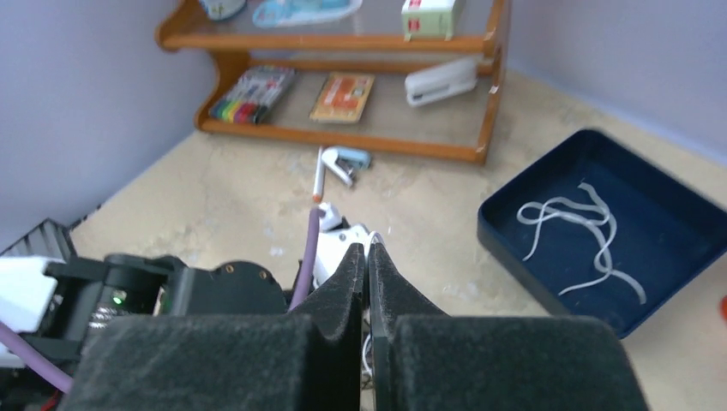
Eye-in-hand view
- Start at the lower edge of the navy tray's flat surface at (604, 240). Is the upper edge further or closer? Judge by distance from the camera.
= Further
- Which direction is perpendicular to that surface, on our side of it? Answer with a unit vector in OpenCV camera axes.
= (-0.25, -0.49, -0.84)
